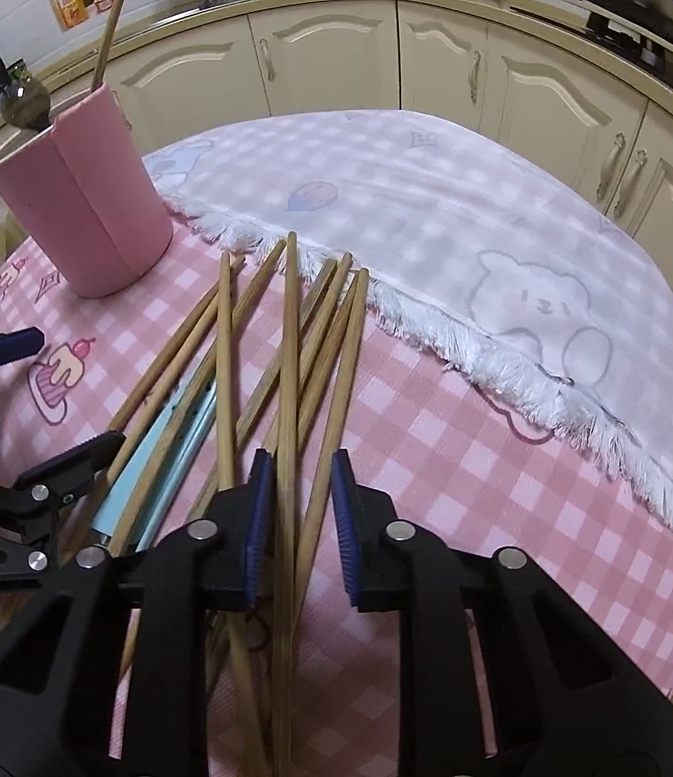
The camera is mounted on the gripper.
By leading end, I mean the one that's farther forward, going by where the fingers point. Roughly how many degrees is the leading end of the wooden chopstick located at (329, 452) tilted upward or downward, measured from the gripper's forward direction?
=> Up by 51°
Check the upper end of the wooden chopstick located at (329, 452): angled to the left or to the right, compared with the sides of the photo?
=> Right
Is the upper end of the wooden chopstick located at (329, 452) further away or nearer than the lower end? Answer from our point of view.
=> Further away
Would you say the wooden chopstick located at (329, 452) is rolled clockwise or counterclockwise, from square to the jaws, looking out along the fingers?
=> CW
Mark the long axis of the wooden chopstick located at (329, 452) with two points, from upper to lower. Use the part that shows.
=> (365, 269) and (286, 631)
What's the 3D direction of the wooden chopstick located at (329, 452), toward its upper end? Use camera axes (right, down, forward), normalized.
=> [0.19, -0.91, 0.38]
